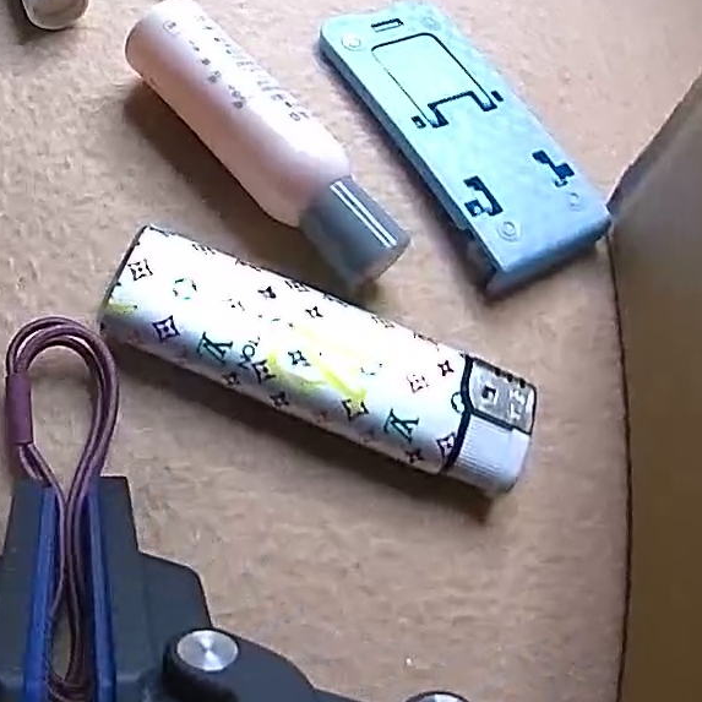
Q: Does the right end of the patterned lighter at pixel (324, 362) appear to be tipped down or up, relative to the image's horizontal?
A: Down.
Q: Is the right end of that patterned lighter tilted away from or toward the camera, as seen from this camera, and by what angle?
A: Away from the camera by 4 deg.
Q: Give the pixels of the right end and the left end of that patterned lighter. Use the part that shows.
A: (529, 453) and (114, 272)
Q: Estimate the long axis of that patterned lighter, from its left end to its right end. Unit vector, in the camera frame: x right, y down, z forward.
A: x=0.92, y=0.39, z=0.09
